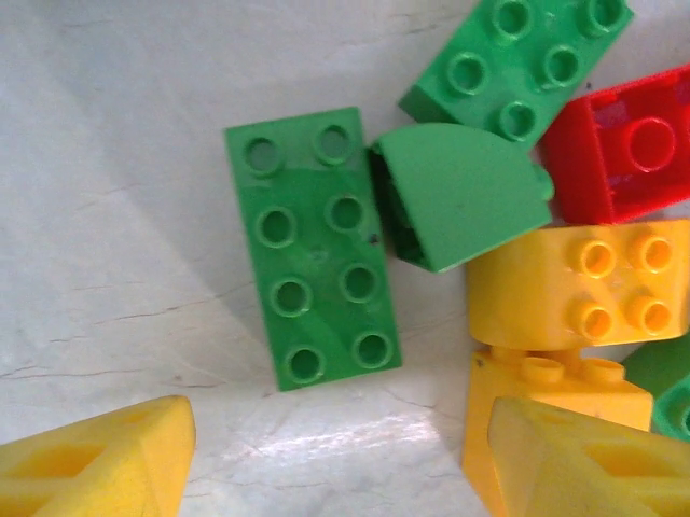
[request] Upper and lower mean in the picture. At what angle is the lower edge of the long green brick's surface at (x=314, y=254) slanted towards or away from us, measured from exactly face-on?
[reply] away by 6 degrees
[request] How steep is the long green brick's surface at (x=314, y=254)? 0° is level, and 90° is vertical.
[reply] 0 degrees
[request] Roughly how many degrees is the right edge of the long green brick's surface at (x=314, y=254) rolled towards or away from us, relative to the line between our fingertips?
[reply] away by 6 degrees
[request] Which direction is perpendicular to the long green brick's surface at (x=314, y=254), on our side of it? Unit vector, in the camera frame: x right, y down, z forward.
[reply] x=0.12, y=0.11, z=-0.99
